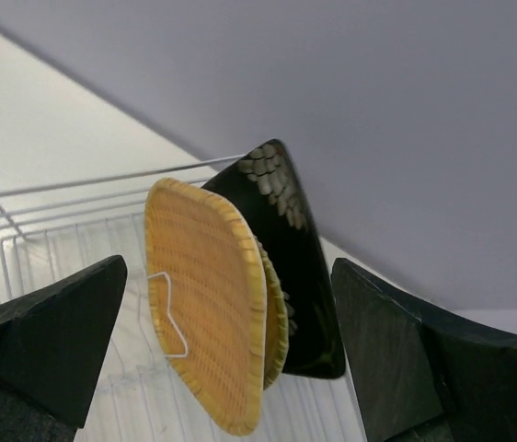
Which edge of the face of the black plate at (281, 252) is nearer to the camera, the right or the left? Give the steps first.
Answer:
Normal (right, down, forward): [-0.73, 0.13, -0.68]
Result: the right edge
